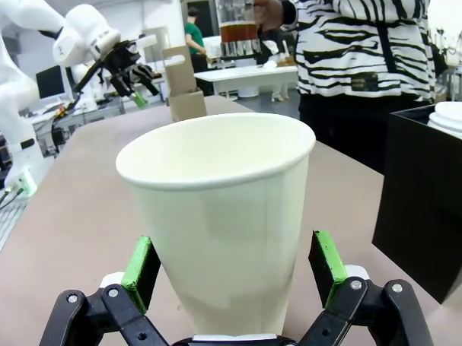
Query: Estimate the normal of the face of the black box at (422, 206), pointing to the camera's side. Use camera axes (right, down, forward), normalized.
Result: x=-0.93, y=0.26, z=-0.25
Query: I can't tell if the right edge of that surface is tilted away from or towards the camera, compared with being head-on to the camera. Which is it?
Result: towards the camera
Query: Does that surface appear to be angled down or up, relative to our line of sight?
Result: down
